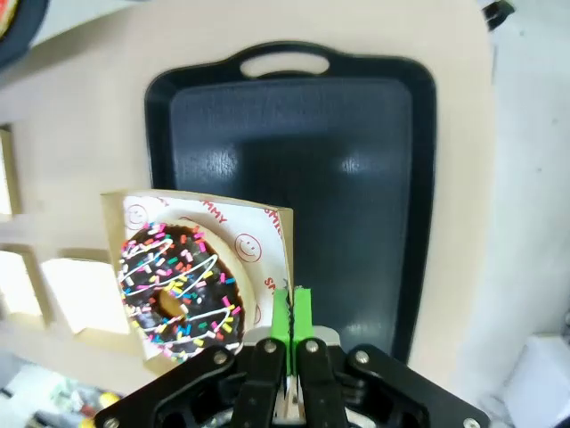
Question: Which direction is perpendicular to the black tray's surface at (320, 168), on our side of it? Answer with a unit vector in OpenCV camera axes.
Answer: [-0.10, 0.26, -0.96]

